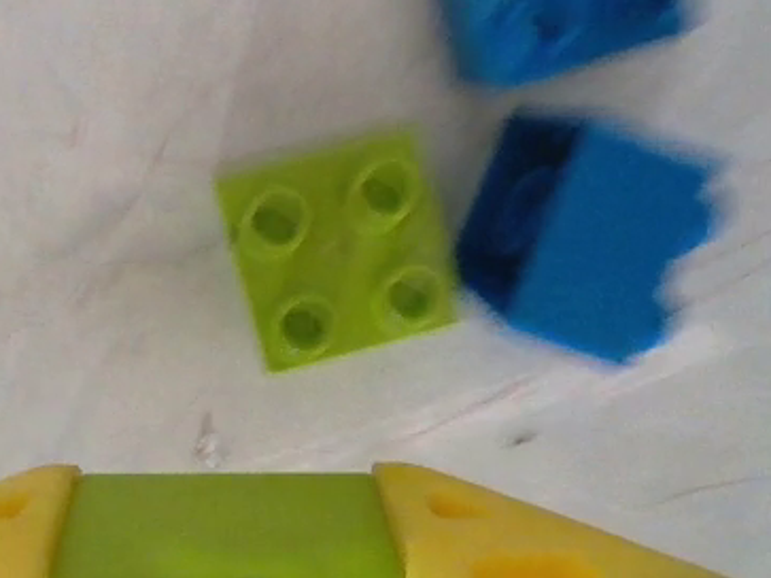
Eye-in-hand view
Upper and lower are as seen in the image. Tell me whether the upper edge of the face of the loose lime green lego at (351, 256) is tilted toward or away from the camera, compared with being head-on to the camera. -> toward
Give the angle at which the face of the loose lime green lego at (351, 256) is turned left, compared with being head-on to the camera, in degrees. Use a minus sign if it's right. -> -7
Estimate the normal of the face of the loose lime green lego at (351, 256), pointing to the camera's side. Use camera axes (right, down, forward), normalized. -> (0.15, 0.29, -0.94)
